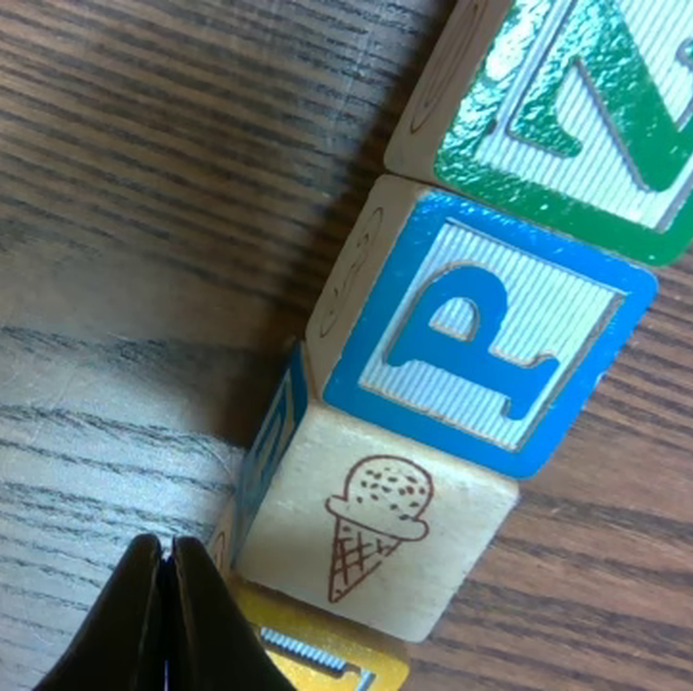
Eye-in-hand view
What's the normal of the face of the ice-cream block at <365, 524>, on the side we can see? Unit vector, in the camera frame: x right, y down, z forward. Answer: [0.11, 0.33, -0.94]
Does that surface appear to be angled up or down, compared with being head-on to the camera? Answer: Down
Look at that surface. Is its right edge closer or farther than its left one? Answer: Farther
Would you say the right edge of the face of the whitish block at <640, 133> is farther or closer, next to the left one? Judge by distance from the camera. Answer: Farther
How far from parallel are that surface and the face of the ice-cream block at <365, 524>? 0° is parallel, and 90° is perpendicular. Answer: 1°
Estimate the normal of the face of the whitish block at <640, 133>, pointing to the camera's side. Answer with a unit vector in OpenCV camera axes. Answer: [0.11, 0.32, -0.94]
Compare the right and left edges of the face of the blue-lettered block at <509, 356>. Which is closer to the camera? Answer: Left
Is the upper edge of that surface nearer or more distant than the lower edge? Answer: Nearer
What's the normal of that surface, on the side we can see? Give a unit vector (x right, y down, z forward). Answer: [0.12, 0.31, -0.94]
